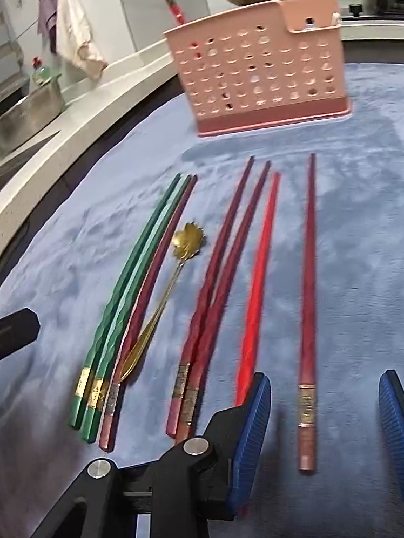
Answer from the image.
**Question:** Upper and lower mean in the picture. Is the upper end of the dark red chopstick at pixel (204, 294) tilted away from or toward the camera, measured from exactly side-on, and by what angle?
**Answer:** Away by 41°

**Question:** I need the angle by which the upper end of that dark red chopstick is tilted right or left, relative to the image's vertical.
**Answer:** Right by 17°

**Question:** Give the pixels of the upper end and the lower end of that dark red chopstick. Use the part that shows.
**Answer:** (254, 156) and (170, 437)

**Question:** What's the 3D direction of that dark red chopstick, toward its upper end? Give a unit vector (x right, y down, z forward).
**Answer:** [0.26, -0.76, 0.60]

